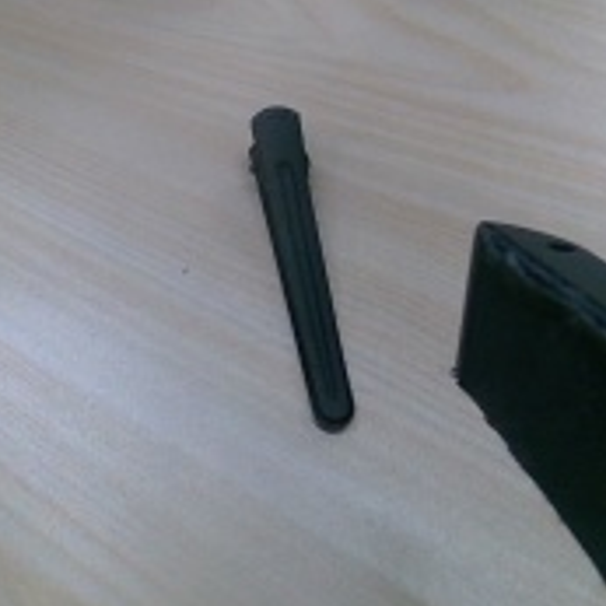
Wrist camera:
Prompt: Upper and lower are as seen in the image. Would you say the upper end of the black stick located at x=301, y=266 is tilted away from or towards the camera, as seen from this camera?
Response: away

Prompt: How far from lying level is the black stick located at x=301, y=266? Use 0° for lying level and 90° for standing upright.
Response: 5 degrees

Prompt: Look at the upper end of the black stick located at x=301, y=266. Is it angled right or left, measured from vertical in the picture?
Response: left

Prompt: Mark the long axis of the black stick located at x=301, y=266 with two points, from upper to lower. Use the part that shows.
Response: x=266, y=107 and x=337, y=432

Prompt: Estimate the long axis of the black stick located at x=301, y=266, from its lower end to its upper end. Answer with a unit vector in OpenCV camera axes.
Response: (-0.18, -0.89, 0.42)

